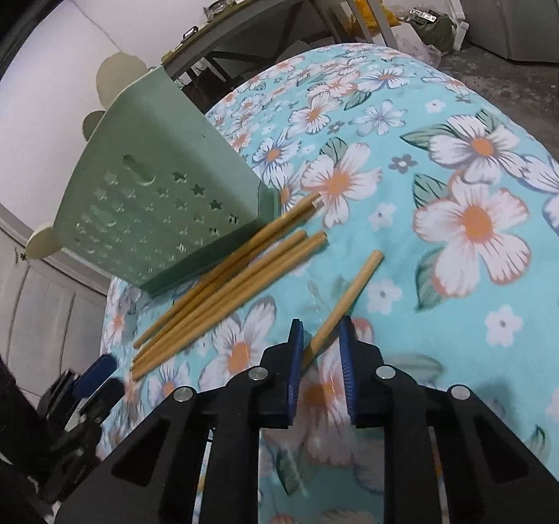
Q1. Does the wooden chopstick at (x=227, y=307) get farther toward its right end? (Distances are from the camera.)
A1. No

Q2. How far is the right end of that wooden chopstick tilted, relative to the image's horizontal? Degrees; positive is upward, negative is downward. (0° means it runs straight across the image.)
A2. 37

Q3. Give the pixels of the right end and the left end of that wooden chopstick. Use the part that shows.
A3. (x=326, y=235) and (x=133, y=380)

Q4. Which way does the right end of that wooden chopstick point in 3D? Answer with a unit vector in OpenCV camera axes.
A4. [0.78, -0.57, -0.25]

